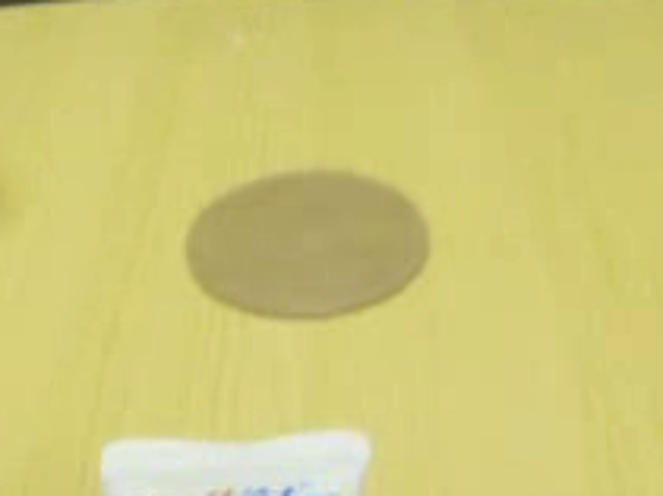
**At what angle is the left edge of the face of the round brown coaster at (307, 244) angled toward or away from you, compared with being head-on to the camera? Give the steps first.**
Normal (right, down, forward): (-0.04, -0.79, -0.61)
Result: away by 5°

